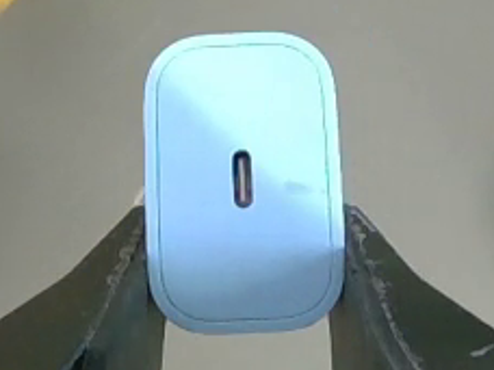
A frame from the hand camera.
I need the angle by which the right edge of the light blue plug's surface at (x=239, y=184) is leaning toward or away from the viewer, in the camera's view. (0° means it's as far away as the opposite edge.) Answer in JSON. {"direction": "away", "degrees": 5}
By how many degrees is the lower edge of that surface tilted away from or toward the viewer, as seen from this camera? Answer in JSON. {"direction": "toward", "degrees": 3}
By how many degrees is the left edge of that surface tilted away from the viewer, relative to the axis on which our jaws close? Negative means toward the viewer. -6
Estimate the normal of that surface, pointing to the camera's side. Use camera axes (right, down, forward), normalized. [0.09, -0.06, -0.99]
